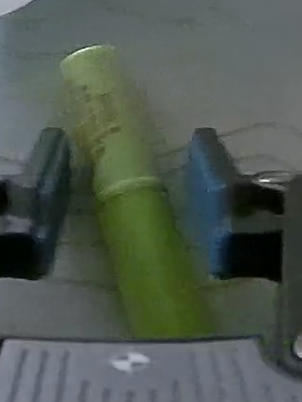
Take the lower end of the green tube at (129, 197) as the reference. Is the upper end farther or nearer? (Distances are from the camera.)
Farther
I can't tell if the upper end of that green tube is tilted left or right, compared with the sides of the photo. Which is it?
Left
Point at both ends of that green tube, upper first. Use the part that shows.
(87, 47) and (173, 345)
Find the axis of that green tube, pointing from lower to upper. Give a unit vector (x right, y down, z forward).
x=-0.26, y=-0.86, z=0.44
